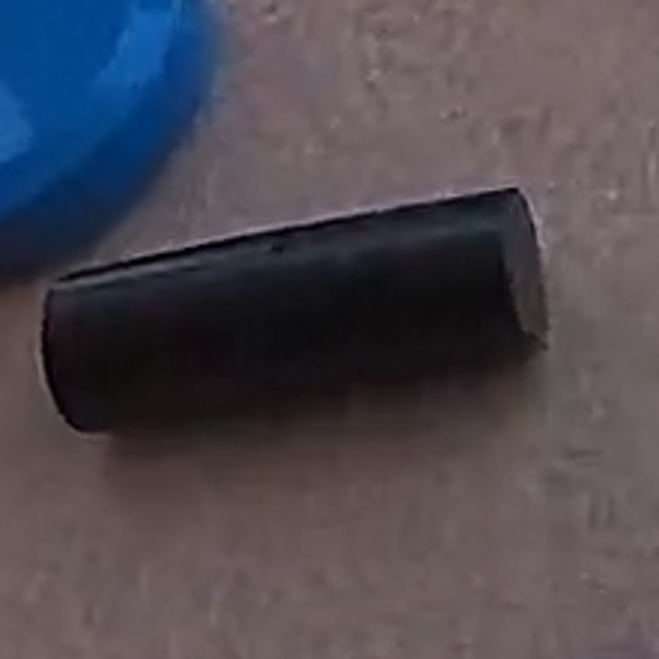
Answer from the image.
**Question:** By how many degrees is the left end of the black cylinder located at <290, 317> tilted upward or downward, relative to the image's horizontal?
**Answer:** downward by 11 deg

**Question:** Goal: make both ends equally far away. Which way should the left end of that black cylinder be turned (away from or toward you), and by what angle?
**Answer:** turn it toward me by 21 deg

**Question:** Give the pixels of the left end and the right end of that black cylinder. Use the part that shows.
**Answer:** <43, 367> and <542, 272>

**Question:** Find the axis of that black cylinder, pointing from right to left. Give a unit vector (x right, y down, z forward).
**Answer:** x=-0.93, y=0.15, z=0.33

